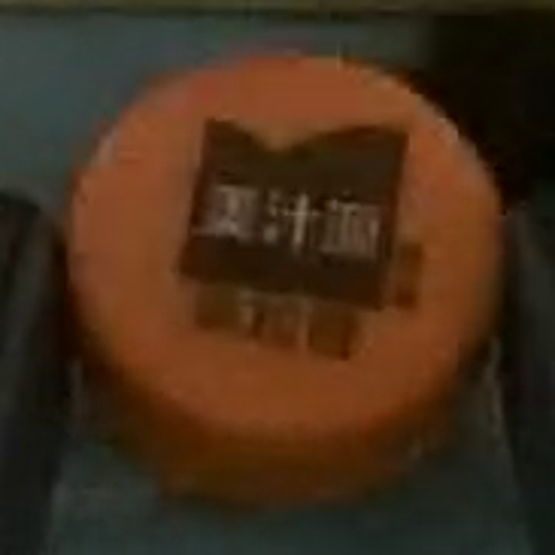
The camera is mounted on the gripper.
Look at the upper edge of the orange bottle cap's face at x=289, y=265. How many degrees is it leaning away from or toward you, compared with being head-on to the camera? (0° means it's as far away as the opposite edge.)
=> 25° away from me
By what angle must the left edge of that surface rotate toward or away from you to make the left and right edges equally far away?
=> turn it 2° away from me
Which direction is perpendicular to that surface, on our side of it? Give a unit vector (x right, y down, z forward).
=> x=0.02, y=-0.41, z=-0.91
